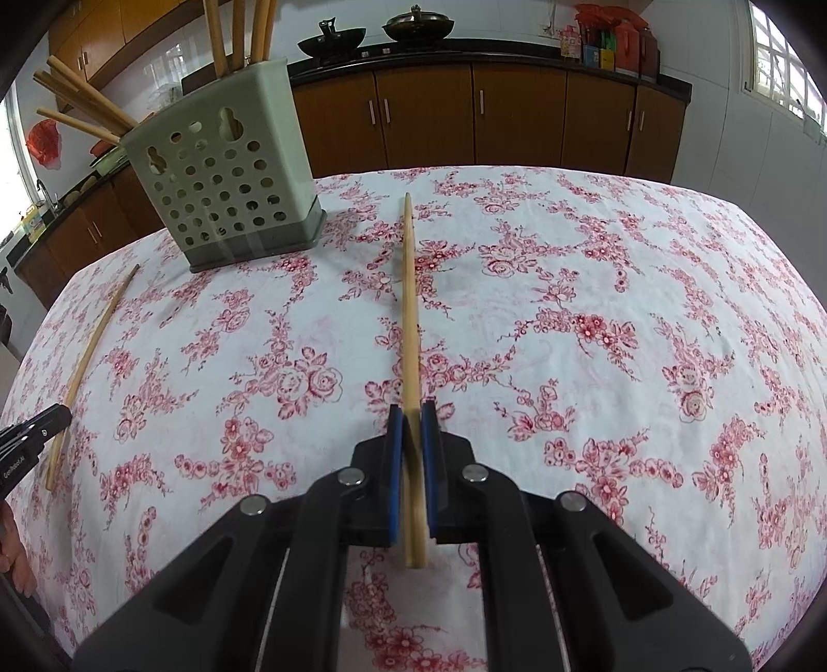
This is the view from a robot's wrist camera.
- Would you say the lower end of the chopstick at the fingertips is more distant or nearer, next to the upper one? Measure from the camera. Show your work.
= Ends: lower 415,568; upper 407,193
Axis, upper to lower (right, down, forward): (0.02, 0.77, -0.64)
Result: Nearer
